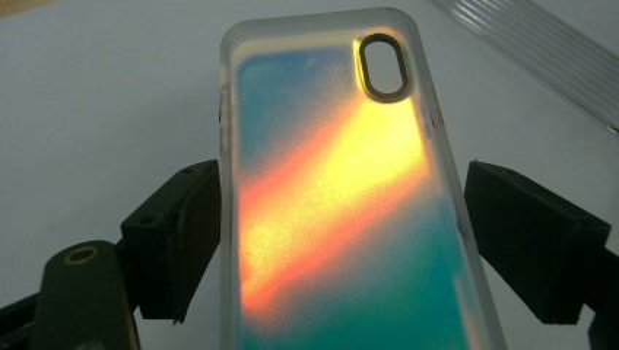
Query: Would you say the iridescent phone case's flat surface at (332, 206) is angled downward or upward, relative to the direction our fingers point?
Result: upward
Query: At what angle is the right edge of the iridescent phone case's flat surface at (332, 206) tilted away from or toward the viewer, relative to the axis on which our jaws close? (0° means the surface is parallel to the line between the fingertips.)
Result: 2° toward the viewer
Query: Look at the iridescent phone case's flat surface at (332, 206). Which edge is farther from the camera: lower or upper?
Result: the upper edge
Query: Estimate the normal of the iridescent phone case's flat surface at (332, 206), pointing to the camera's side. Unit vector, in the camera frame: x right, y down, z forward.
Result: x=-0.03, y=-0.34, z=-0.94
